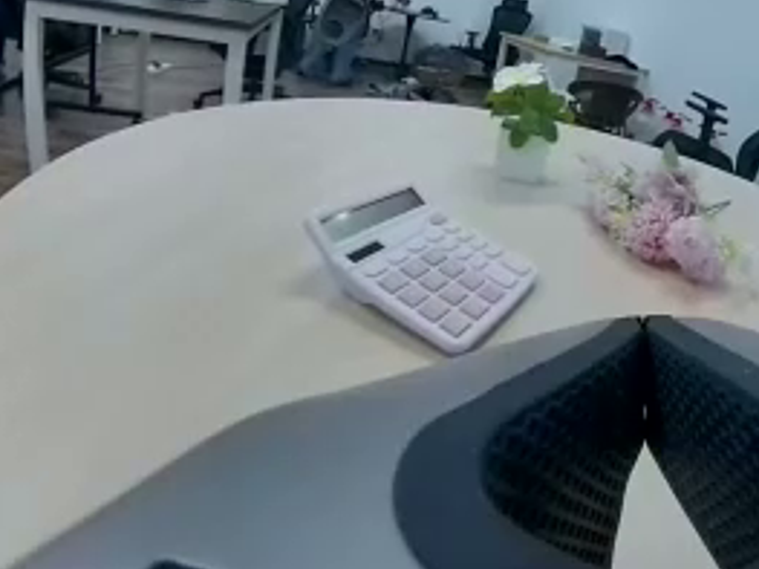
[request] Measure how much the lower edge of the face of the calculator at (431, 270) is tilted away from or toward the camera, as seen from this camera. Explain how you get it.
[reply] Normal (right, down, forward): [0.13, -0.73, -0.67]
Result: toward by 50 deg
